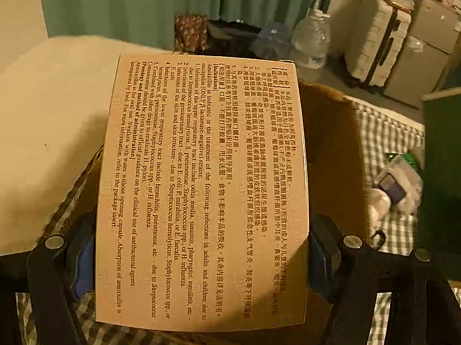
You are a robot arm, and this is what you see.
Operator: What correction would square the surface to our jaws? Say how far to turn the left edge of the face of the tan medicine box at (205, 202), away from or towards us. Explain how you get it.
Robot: Normal (right, down, forward): (0.11, -0.16, -0.98)
Line between the fingertips: (0.99, -0.01, 0.12)
Result: 0°
